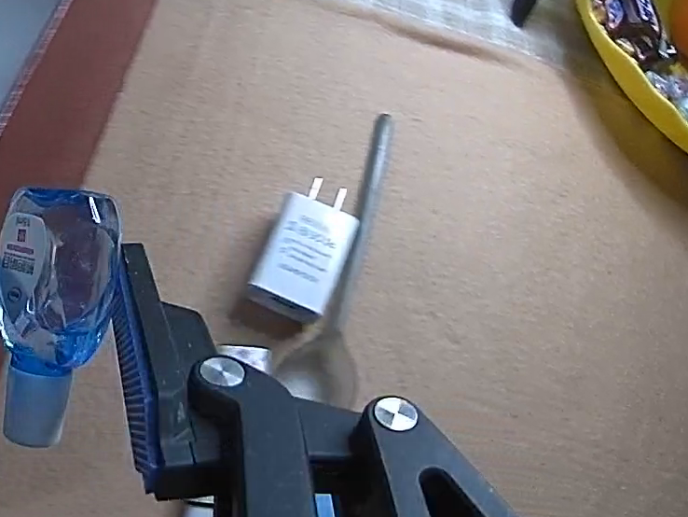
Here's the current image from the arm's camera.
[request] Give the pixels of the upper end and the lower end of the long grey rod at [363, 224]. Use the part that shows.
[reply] [386, 113] and [332, 332]
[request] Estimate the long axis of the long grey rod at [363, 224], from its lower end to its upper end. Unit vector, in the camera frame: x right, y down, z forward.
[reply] (0.23, -0.88, 0.41)
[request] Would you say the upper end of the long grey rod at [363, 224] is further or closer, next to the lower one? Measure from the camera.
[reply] Further
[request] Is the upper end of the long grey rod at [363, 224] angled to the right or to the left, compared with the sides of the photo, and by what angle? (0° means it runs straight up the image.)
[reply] 14 deg right
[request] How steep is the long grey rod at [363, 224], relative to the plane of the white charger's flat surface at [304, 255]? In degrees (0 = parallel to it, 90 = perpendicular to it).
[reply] 2 deg
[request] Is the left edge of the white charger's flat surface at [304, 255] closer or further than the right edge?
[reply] Closer
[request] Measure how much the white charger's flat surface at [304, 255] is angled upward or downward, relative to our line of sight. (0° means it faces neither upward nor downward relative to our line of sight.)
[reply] 19 deg up
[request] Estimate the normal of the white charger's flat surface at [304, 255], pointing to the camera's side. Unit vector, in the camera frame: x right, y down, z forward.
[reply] (0.29, -0.31, -0.91)
